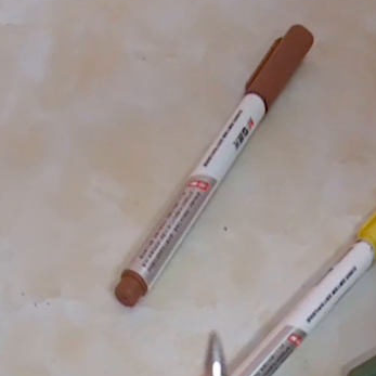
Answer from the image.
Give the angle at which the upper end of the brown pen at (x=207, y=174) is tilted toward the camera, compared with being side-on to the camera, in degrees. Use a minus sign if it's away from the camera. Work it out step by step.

Ends: upper (x=305, y=27); lower (x=121, y=303)
Axis, lower to upper (right, down, forward): (0.48, -0.62, 0.62)
Result: -41

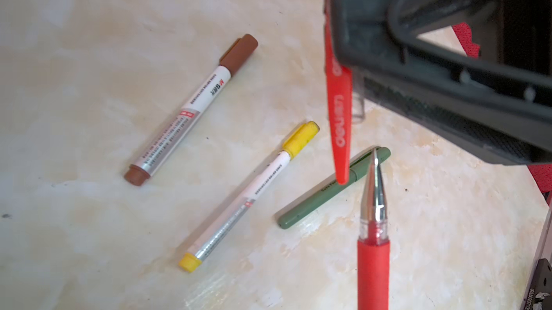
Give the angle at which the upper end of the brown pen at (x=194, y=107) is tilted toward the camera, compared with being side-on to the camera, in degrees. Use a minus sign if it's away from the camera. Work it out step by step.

Ends: upper (x=253, y=36); lower (x=132, y=184)
Axis, lower to upper (right, down, forward): (0.42, -0.73, 0.53)
Result: -33

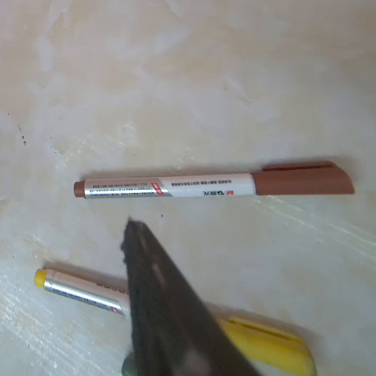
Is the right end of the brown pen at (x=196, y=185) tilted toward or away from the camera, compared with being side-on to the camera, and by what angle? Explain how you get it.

Ends: right (x=351, y=179); left (x=73, y=189)
Axis, left to right (right, down, forward): (0.99, -0.10, -0.06)
Result: Toward by 3°

